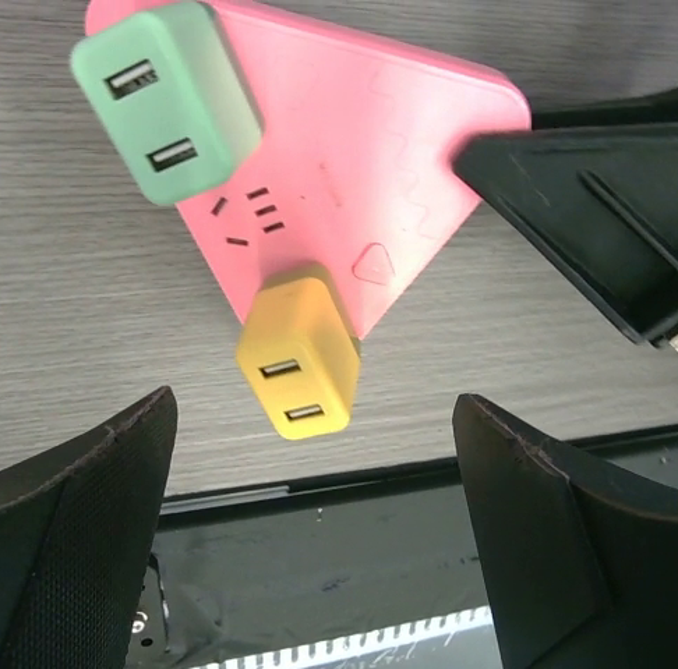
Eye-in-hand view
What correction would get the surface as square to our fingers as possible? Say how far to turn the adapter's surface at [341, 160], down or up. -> Turn it down by 18 deg.
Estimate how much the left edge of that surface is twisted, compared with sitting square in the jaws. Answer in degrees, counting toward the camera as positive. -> -3
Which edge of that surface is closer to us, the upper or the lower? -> The upper edge.
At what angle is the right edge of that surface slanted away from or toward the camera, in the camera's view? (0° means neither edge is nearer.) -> Toward the camera by 1 deg.
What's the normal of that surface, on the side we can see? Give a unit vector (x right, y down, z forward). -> x=-0.03, y=0.53, z=-0.85
